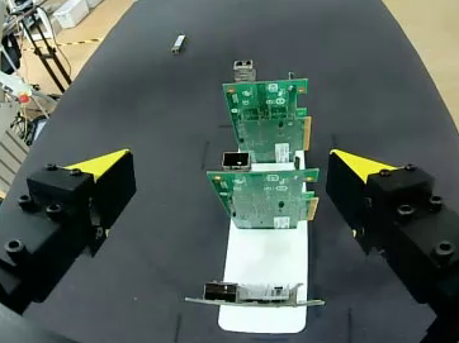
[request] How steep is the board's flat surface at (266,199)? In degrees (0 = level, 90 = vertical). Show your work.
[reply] Normal (right, down, forward): (-0.10, 0.89, -0.45)
Up: (-0.18, -0.46, -0.87)
Result: 90°.
